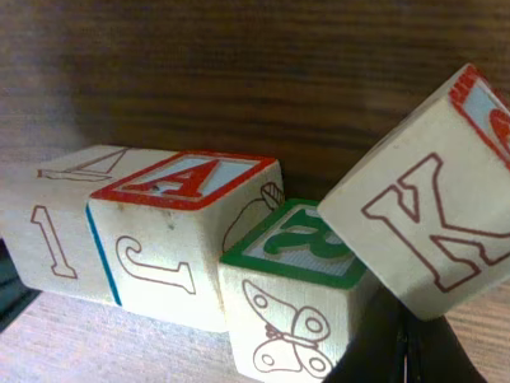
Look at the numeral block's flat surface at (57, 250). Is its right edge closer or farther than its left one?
closer

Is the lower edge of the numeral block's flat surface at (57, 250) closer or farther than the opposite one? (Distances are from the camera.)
farther

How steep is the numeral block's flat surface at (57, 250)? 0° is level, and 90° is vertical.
1°

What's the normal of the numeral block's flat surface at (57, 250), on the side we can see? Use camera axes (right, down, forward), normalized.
(-0.56, 0.41, -0.72)

